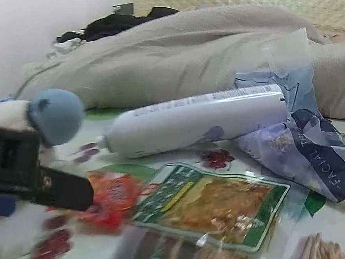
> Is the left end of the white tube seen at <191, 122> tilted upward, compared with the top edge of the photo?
no
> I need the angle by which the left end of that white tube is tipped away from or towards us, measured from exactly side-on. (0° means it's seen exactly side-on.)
2 degrees away from us
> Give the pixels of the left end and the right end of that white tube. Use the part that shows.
<98, 144> and <286, 105>
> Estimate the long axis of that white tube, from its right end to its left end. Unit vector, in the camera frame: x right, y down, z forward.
x=-0.97, y=0.21, z=0.11
